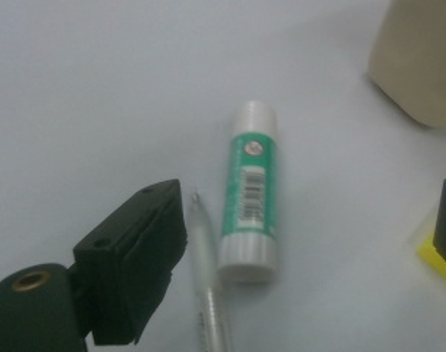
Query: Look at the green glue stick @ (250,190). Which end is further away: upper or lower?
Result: The upper end.
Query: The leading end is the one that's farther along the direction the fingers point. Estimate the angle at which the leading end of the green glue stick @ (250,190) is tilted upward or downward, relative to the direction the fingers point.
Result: 38° upward.
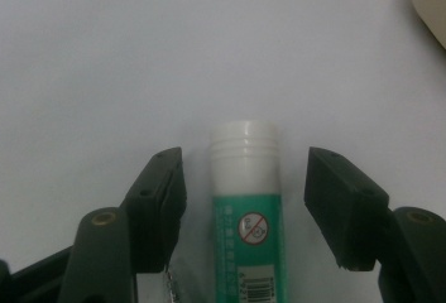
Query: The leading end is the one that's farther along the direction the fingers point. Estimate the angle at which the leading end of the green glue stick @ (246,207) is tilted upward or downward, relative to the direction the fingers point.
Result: 60° upward.
